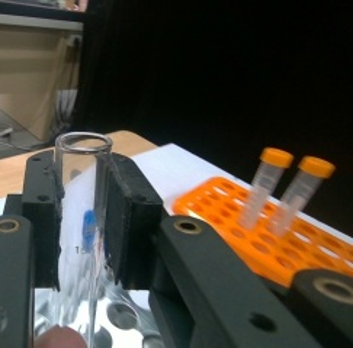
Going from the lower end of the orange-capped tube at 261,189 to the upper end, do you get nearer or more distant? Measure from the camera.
nearer

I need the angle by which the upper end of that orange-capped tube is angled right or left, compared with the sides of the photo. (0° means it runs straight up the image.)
right by 25 degrees

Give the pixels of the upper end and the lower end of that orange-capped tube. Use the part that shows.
280,150 and 243,227

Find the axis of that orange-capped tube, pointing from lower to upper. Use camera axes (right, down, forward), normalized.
x=0.28, y=-0.90, z=-0.34

